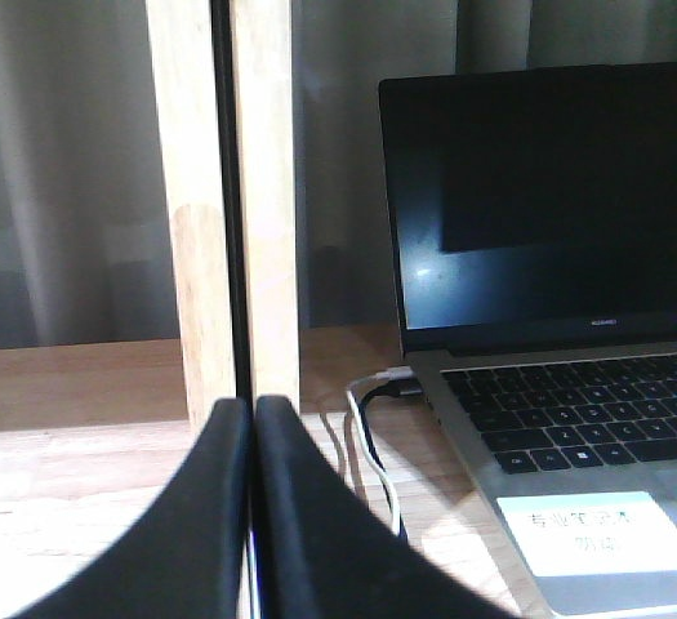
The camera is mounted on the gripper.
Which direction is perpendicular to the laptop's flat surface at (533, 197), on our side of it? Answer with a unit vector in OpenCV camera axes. (0.13, 0.15, -0.98)
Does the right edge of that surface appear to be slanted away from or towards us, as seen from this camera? away
